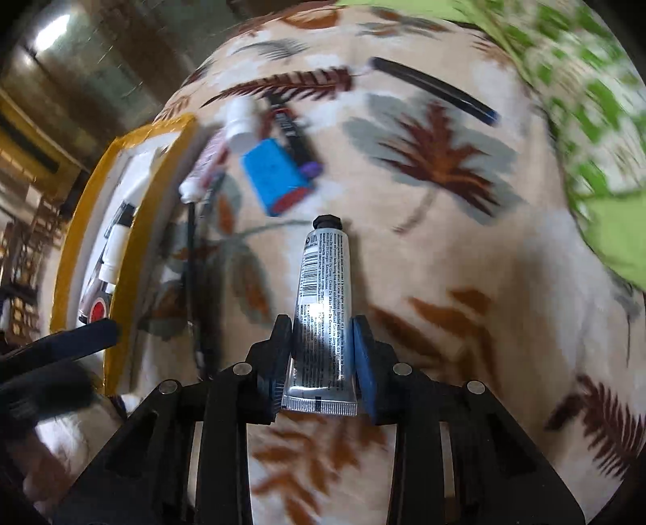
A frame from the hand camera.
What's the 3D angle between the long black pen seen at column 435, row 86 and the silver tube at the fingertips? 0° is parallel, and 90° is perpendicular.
40°.
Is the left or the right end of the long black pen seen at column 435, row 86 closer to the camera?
Right.
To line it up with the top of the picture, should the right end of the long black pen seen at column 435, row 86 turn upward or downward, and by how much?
Turn it 26° up.
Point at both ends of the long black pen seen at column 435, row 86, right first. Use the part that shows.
column 497, row 122 and column 369, row 60
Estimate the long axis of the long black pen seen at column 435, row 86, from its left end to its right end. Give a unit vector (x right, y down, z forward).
[0.61, 0.69, -0.39]
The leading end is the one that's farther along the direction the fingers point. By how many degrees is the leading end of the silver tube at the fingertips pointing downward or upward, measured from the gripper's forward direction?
52° up.
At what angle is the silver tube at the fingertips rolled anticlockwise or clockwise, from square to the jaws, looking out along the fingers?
3° clockwise.
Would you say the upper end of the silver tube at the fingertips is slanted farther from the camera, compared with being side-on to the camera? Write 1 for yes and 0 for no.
1
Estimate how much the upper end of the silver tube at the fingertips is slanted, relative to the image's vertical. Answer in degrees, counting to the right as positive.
3
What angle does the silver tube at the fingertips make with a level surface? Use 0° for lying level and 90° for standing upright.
4°.
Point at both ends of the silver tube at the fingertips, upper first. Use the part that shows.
column 327, row 215 and column 318, row 415
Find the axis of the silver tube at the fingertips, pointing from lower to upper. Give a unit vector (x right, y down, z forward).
[0.04, -0.91, 0.41]
